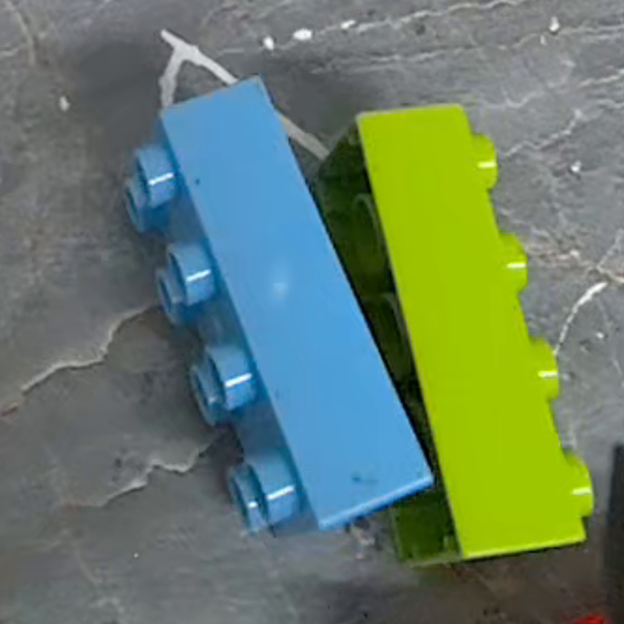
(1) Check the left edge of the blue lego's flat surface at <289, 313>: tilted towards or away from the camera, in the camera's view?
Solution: Towards.
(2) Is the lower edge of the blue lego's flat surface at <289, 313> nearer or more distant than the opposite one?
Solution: Nearer.
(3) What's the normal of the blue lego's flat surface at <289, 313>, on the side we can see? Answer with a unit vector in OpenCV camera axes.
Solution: (0.23, -0.21, -0.95)
